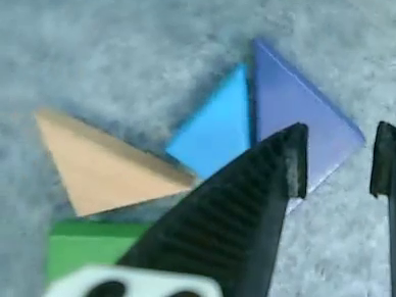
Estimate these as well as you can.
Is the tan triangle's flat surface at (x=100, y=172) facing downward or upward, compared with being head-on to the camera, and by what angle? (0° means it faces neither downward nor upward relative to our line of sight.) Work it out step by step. Normal (right, down, forward): [-0.12, 0.41, -0.90]
Result: 27° downward
